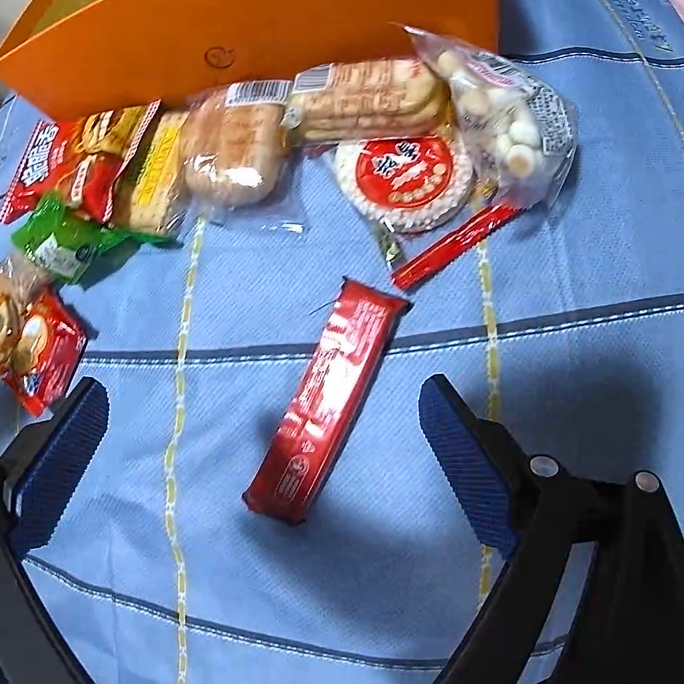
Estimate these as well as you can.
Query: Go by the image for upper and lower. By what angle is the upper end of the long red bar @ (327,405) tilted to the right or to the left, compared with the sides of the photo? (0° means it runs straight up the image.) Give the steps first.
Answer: Ends: upper (383,289); lower (264,517)
Result: To the right by 27°.
